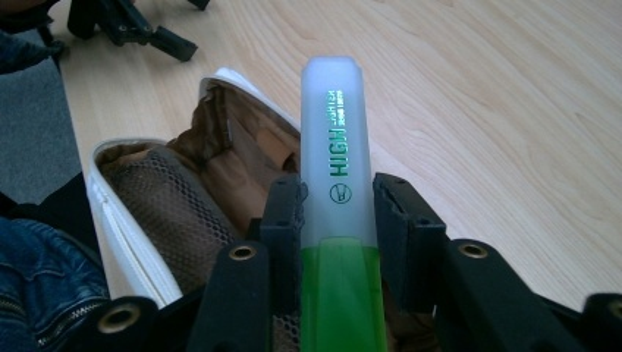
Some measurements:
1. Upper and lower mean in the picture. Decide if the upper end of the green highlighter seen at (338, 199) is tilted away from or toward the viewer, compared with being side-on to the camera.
away from the viewer
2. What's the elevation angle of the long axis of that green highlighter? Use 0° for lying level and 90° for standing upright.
4 degrees
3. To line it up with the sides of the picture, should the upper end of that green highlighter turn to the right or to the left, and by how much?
turn it to the right by 4 degrees
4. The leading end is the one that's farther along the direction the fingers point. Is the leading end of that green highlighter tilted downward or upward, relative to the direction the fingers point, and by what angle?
upward by 42 degrees
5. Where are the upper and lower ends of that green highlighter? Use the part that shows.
(328, 56) and (348, 351)
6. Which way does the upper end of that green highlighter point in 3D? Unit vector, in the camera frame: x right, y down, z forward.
[-0.02, -0.86, 0.50]
